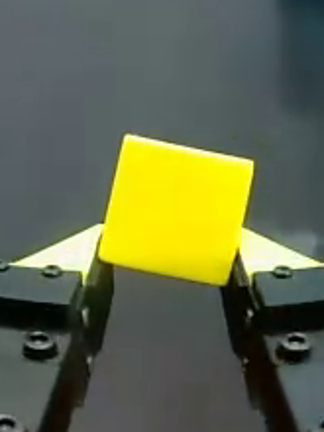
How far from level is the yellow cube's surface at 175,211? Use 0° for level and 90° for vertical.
8 deg
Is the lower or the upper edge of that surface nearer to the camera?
the upper edge
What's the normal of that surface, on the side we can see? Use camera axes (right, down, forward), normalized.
[-0.04, 0.20, -0.98]
